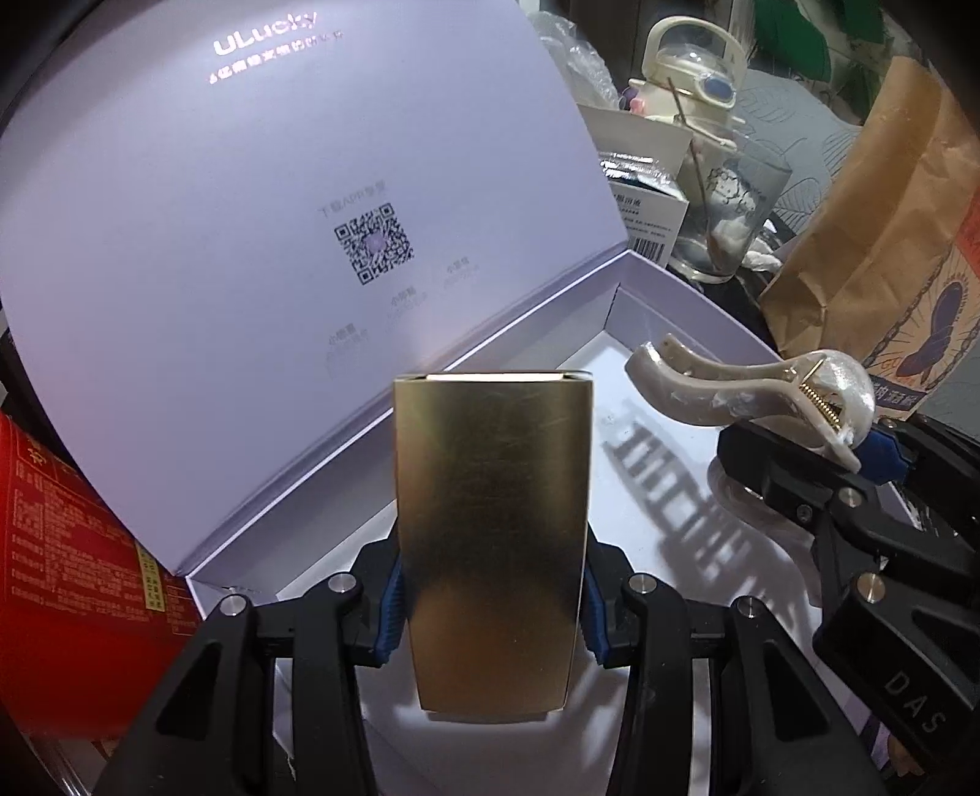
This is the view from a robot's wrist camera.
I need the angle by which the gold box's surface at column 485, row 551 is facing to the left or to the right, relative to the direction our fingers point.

1 degree to the left.

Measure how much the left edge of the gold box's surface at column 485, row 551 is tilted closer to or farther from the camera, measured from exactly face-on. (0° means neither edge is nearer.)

1 degree farther from the camera.

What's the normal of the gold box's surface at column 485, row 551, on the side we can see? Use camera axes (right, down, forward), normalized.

[-0.01, 0.00, -1.00]

